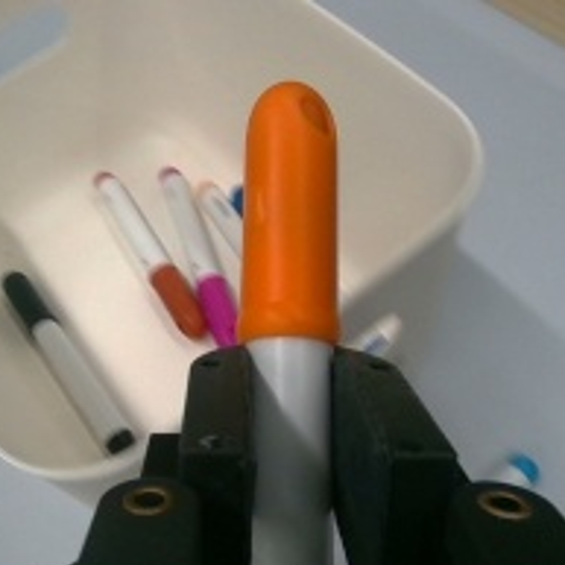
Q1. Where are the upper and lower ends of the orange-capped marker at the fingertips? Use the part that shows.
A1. <291, 83> and <289, 342>

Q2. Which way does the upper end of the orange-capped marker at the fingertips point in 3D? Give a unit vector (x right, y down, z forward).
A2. x=0.01, y=-0.94, z=0.33

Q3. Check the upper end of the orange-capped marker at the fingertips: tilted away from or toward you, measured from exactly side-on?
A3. away from me

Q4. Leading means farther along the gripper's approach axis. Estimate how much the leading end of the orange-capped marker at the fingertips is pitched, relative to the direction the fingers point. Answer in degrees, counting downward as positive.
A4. -59

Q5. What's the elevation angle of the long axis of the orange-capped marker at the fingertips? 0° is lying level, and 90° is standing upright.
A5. 13 deg

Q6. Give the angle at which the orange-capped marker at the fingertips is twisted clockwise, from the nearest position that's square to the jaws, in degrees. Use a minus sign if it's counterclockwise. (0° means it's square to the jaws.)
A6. 2

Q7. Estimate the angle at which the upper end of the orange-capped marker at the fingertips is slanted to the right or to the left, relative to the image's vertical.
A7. 0 deg

